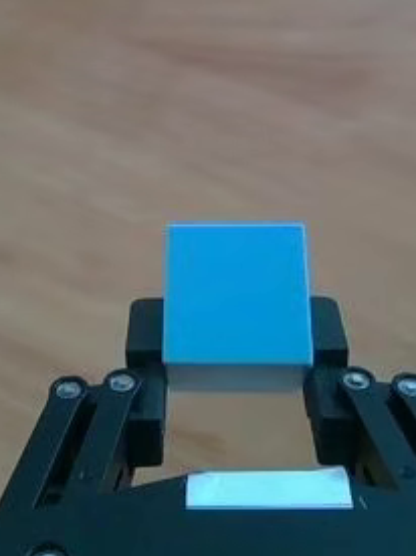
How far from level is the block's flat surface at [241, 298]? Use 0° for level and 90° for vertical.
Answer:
2°
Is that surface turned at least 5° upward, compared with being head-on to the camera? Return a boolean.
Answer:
True
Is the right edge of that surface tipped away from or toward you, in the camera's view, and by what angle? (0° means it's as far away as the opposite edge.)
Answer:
0°
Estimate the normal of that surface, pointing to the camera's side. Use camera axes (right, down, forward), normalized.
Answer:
[-0.03, -0.39, -0.92]
